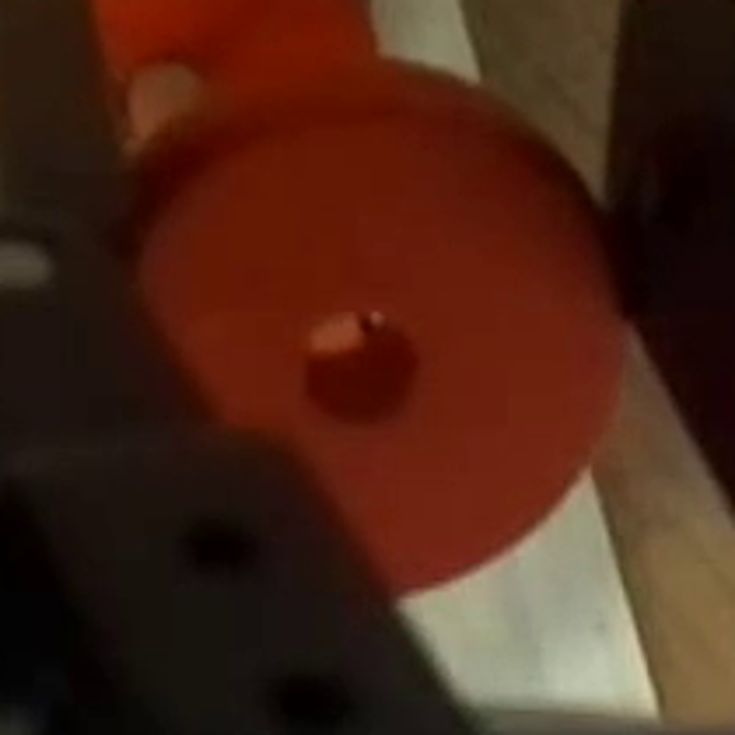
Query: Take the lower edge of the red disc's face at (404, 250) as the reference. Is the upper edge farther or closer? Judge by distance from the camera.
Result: Closer
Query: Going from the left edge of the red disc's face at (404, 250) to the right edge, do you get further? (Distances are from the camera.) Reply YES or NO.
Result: YES
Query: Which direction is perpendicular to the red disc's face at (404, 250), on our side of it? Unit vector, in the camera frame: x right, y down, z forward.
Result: x=0.22, y=0.21, z=-0.95
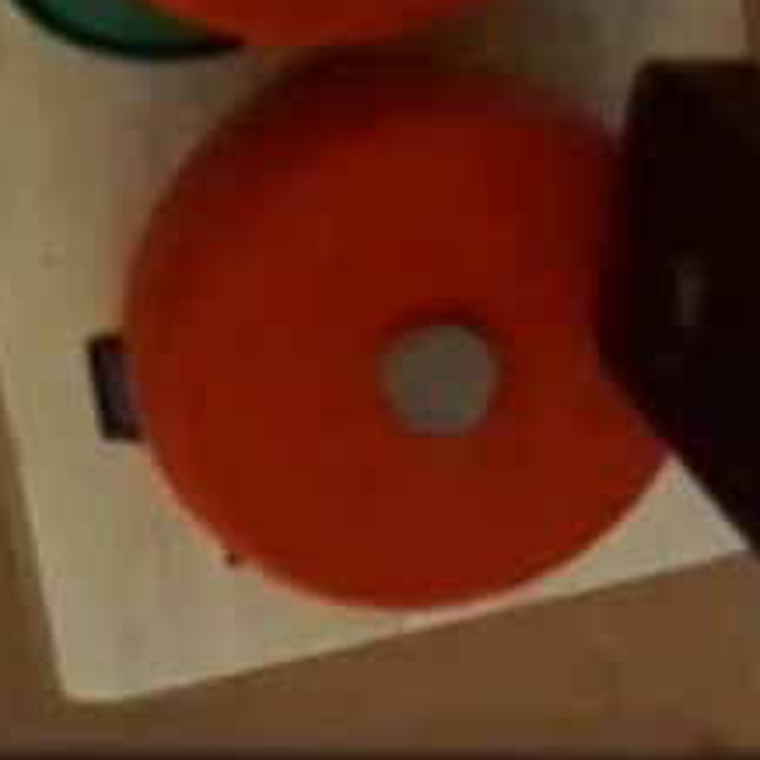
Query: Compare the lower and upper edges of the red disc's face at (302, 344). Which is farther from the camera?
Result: Lower
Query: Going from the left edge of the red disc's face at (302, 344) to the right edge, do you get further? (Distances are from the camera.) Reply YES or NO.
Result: YES
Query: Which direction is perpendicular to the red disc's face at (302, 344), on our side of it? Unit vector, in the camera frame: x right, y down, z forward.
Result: x=0.29, y=0.35, z=-0.89
